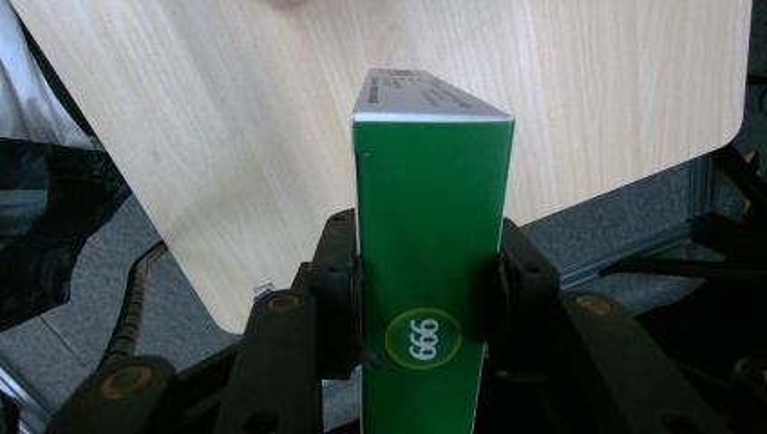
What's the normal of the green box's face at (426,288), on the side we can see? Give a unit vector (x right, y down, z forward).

(0.05, 0.34, -0.94)

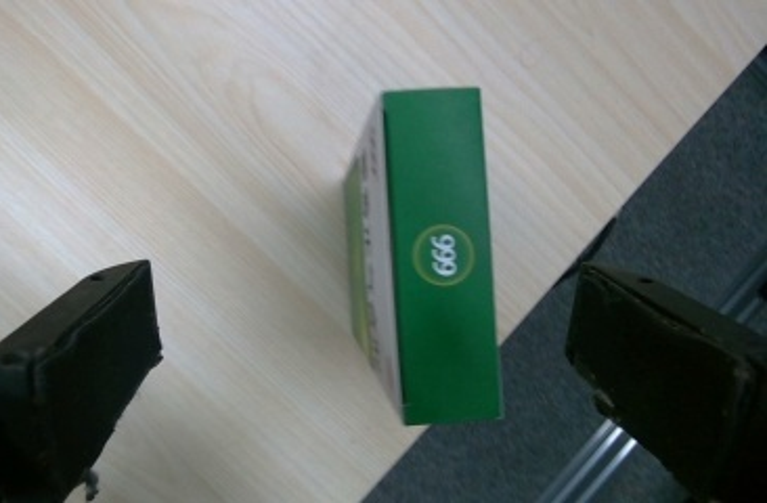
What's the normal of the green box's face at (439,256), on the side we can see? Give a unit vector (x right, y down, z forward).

(0.20, -0.01, -0.98)

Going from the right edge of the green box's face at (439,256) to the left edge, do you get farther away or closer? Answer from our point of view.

closer

